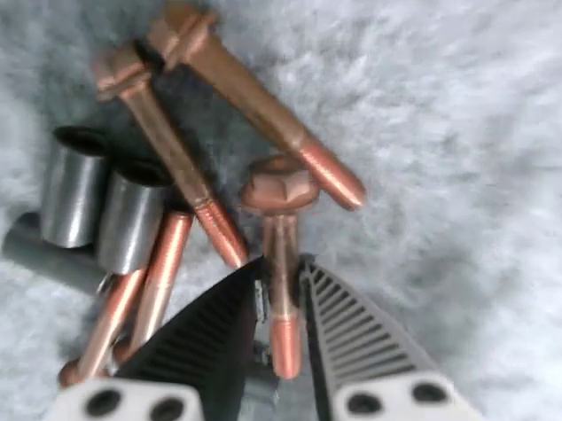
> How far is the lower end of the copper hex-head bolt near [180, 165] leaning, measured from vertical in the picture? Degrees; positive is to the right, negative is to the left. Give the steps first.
Ends: lower [242, 264]; upper [109, 51]
Result: 32
